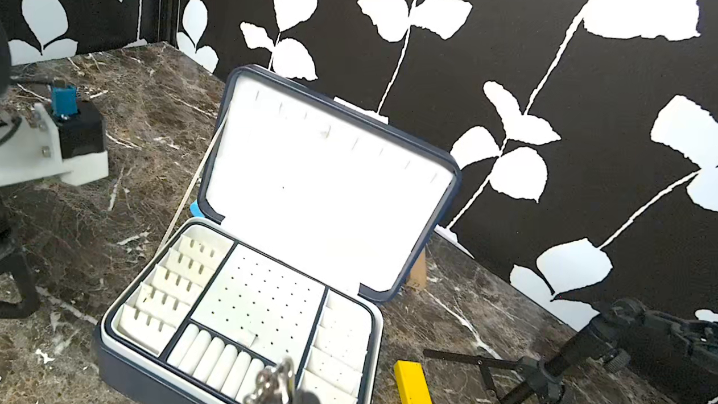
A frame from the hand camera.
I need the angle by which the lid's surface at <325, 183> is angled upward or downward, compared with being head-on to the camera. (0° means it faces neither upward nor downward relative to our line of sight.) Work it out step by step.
Normal (right, down, forward): x=0.02, y=0.39, z=-0.92
Result: 20 degrees downward
